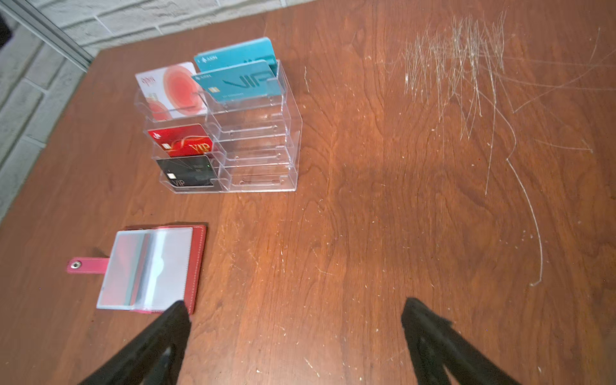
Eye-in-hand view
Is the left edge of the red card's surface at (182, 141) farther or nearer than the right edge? Farther
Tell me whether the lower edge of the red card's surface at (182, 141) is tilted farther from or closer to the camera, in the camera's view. Farther
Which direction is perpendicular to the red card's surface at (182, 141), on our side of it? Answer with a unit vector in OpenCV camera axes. (-0.11, 0.83, -0.55)
